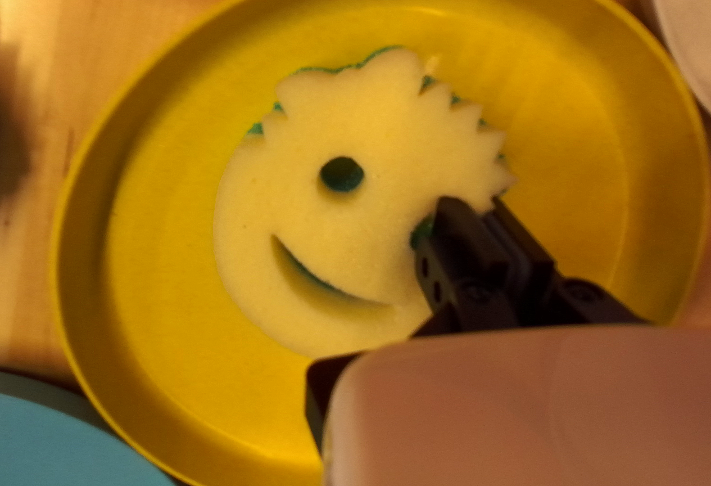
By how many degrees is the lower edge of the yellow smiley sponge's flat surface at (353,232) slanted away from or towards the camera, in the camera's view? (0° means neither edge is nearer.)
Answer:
16 deg away from the camera
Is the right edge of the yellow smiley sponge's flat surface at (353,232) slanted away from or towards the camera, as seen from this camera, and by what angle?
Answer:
0 deg
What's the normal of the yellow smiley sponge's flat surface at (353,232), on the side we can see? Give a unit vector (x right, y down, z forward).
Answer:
(0.00, 0.29, -0.96)
